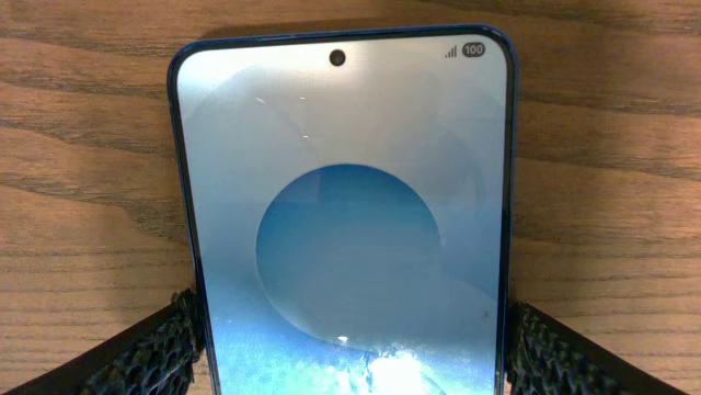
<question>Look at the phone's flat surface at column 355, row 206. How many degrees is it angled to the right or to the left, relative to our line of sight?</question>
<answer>0 deg</answer>
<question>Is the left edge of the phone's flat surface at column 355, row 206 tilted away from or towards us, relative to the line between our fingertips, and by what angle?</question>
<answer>away from us by 1 deg</answer>
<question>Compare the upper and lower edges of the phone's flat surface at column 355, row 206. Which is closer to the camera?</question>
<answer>the upper edge</answer>
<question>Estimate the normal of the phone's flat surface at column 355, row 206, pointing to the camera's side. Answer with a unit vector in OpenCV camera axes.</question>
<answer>x=-0.02, y=0.23, z=-0.97</answer>
